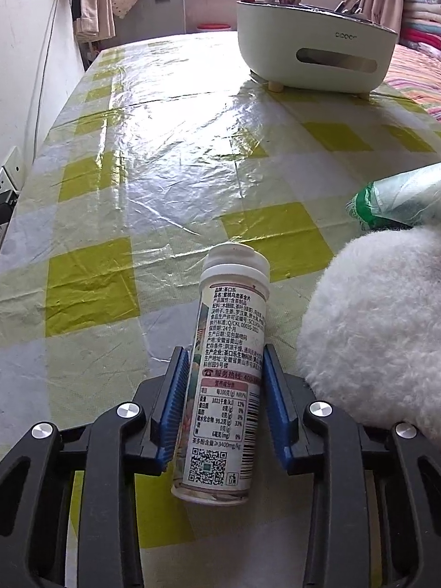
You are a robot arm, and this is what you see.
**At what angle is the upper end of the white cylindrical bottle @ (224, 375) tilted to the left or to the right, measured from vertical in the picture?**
to the right by 5 deg

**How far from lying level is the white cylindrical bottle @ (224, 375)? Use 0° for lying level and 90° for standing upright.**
0 deg

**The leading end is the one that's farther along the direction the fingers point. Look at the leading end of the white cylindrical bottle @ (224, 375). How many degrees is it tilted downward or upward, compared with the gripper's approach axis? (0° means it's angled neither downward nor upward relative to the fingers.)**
upward by 44 deg

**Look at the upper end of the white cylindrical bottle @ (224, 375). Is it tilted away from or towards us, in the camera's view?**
away from us

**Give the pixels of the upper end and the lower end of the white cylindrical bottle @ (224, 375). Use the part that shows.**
(234, 241) and (212, 506)

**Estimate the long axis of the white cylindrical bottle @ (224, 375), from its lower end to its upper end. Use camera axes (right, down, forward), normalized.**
x=0.08, y=-0.86, z=0.50

